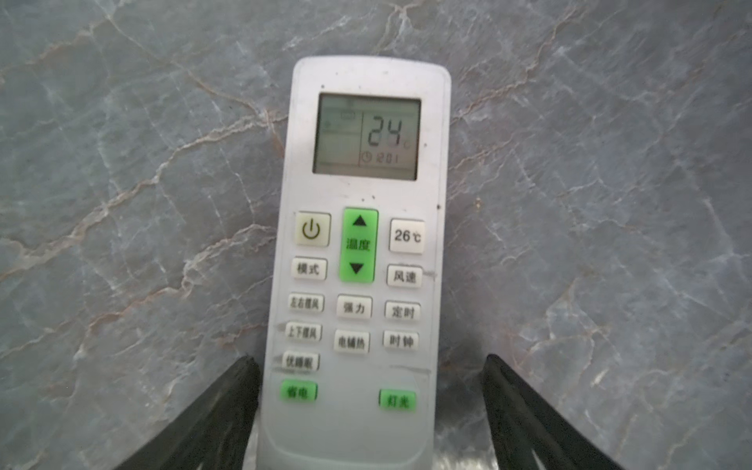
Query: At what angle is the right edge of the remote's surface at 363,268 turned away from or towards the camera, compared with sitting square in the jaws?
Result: Towards the camera by 1°
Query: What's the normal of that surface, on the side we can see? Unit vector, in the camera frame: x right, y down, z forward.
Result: x=0.02, y=-0.06, z=-1.00
